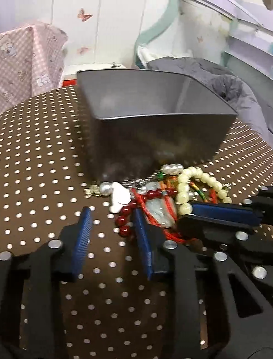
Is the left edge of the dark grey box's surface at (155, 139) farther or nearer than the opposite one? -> Nearer.
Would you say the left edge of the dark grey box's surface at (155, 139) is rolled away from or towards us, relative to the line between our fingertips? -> Towards us.
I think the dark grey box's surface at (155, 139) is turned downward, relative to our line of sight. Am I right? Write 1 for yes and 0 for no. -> 1
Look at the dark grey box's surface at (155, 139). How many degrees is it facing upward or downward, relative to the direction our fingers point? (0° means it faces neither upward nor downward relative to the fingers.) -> 36 deg downward.
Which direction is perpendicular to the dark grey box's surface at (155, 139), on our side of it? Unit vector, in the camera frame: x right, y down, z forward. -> x=0.38, y=0.77, z=-0.51
